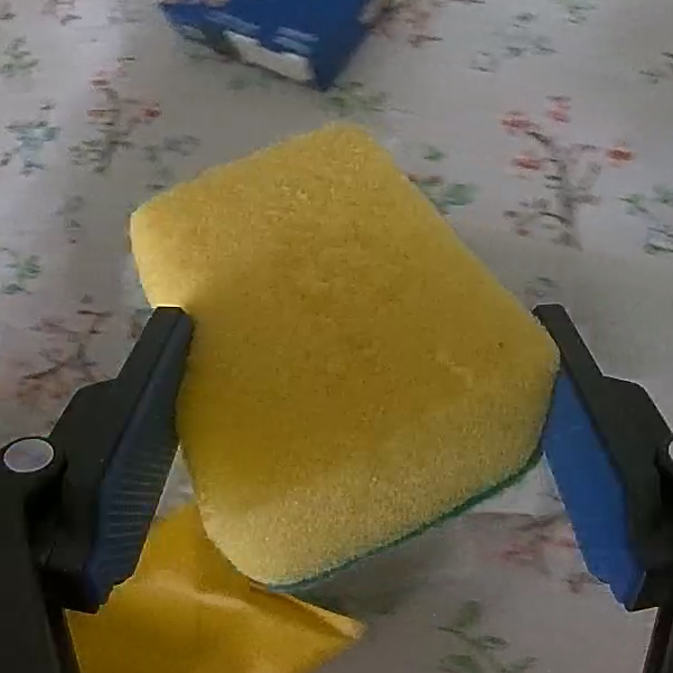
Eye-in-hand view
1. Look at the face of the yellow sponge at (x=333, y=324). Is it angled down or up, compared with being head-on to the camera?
up
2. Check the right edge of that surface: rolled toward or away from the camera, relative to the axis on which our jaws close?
toward
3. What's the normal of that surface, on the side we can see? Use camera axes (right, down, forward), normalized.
[-0.18, -0.59, -0.79]
